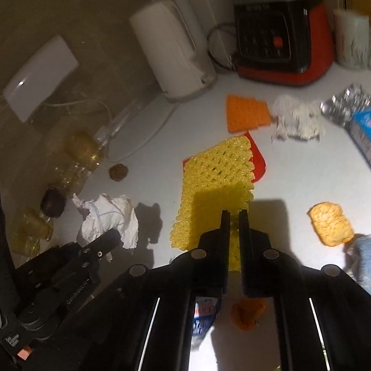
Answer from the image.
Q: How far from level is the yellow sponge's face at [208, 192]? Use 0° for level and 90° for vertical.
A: 26°.
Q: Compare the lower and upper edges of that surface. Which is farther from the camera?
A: Upper.
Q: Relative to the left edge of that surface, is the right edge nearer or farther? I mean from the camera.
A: Nearer.
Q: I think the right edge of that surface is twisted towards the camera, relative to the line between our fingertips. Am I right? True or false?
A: True.
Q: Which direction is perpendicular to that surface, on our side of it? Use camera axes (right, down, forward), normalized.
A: x=-0.79, y=-0.30, z=-0.54
